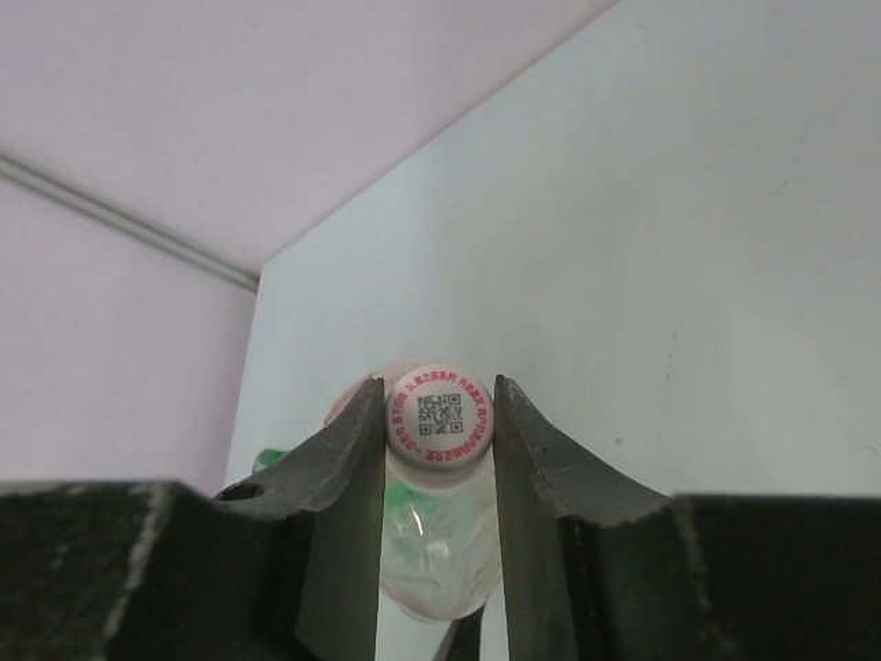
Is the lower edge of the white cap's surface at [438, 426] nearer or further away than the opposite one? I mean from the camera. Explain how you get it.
Normal (right, down, forward): x=0.09, y=-0.41, z=-0.91
Result: Nearer
